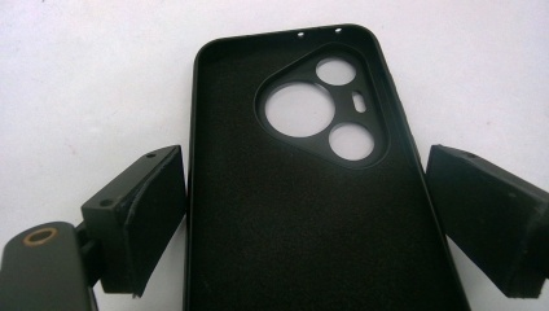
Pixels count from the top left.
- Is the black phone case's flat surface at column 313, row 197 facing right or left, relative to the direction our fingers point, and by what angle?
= 5° left
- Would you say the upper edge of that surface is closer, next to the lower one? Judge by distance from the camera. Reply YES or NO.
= NO
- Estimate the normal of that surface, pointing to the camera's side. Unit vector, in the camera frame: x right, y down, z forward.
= x=-0.06, y=-0.43, z=-0.90
